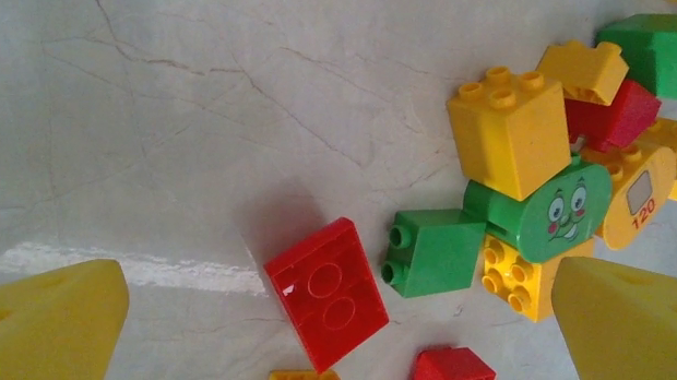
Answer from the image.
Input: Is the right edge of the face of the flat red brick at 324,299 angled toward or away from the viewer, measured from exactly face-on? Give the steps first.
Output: Normal (right, down, forward): [0.51, 0.30, -0.81]
Result: away from the viewer
